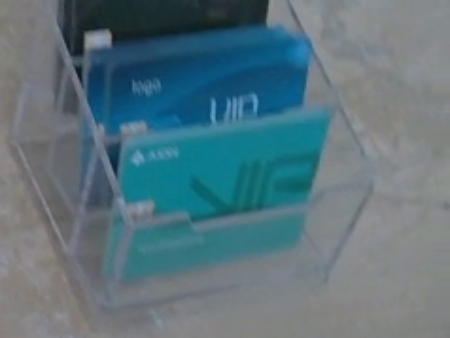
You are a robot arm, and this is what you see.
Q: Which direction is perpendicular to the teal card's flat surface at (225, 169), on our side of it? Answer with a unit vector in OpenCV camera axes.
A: (0.63, 0.31, -0.71)
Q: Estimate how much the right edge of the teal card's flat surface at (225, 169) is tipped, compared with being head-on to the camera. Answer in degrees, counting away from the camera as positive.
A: 41
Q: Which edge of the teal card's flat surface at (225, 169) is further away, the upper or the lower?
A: Lower.
